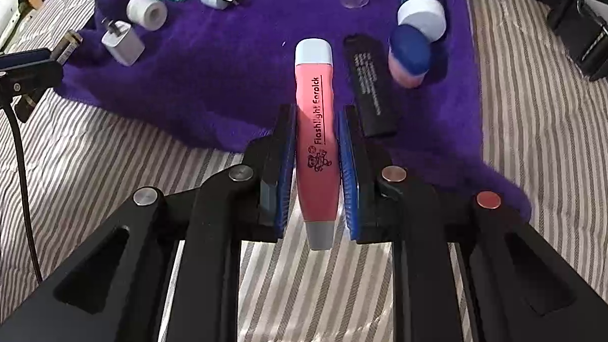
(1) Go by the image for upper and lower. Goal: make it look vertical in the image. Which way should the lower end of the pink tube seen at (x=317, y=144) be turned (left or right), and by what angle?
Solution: Turn it 2 deg left
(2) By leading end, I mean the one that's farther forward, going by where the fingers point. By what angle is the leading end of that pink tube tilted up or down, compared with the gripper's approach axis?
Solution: 44 deg up
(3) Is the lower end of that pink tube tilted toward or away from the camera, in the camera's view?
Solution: Toward
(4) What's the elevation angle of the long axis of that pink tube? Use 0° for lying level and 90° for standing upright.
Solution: 11 deg
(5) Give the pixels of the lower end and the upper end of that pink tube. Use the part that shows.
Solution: (x=322, y=249) and (x=313, y=38)
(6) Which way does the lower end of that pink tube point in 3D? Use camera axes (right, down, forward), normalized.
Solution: [0.03, 0.99, -0.10]
